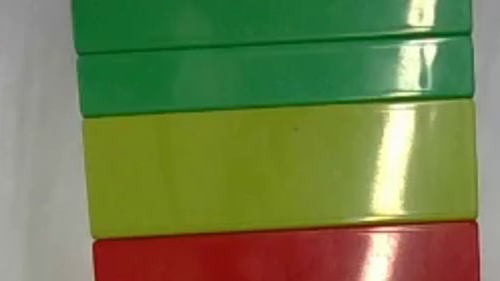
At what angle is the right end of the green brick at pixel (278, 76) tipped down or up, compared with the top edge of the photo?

Up by 3 degrees

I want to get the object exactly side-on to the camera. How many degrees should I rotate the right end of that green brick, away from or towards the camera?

Turn it away from the camera by 3 degrees

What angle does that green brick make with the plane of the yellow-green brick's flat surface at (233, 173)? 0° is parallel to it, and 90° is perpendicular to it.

1 degree

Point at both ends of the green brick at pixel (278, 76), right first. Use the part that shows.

(473, 65) and (79, 89)

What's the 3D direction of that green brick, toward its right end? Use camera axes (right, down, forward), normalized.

[0.99, -0.08, -0.09]

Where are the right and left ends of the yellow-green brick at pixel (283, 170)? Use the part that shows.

(476, 159) and (84, 182)

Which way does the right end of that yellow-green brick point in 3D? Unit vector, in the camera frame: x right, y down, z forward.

[0.99, -0.08, -0.09]

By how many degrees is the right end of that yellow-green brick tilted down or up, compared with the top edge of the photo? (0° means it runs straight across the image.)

Up by 3 degrees

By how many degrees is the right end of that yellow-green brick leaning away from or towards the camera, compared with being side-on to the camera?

Towards by 3 degrees

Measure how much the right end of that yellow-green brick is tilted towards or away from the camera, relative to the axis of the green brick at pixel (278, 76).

0 degrees

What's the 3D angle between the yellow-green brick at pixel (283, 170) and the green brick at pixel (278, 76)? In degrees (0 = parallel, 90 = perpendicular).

0 degrees

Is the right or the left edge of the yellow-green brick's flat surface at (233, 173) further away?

Left

